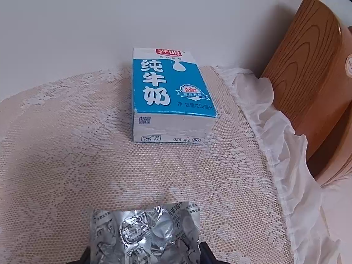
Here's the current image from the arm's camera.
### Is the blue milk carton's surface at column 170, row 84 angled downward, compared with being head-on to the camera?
No.

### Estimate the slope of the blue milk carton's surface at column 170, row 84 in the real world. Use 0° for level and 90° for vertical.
1 degree.

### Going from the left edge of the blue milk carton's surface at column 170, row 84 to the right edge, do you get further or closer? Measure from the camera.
Further.

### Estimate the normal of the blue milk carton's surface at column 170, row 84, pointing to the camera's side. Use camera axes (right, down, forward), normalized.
[0.22, -0.60, -0.77]

